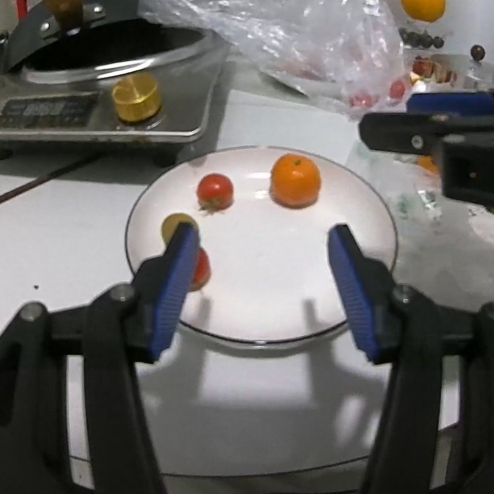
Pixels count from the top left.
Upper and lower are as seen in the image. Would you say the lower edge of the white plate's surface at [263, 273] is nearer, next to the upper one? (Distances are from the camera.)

yes

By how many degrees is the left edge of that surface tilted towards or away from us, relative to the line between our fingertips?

1° towards

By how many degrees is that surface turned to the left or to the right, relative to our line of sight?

3° right

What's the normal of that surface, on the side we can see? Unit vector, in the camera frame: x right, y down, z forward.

[0.00, -0.67, -0.75]

